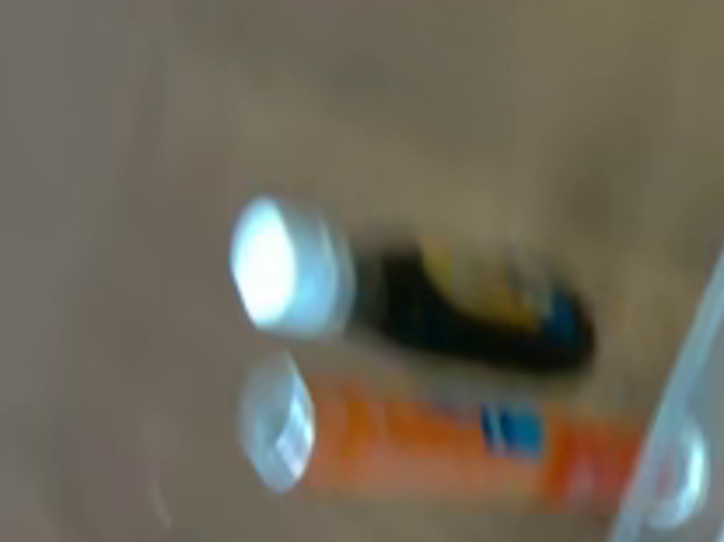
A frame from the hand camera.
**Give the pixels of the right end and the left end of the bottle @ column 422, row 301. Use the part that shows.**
column 596, row 333 and column 226, row 265

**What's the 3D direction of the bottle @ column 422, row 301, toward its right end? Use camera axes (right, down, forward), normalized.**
x=0.92, y=0.18, z=0.35

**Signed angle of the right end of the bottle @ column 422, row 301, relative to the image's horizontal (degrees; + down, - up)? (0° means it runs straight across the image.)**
10

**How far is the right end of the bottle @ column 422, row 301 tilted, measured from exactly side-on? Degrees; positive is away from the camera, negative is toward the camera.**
24

